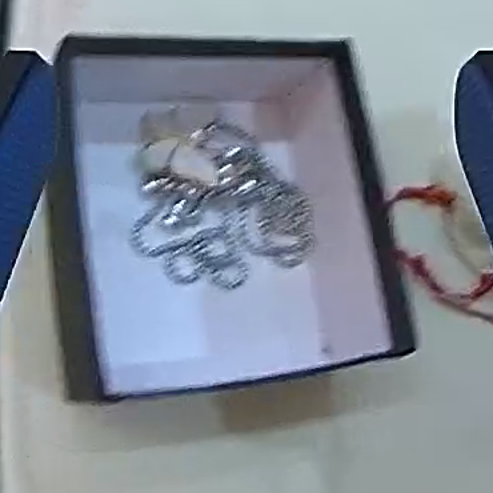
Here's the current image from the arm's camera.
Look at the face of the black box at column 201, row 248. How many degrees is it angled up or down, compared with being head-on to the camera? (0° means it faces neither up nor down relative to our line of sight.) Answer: 9° up
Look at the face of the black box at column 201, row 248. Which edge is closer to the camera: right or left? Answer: The left edge
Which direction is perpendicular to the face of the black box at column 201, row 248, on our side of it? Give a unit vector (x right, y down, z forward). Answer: (0.37, -0.16, -0.92)
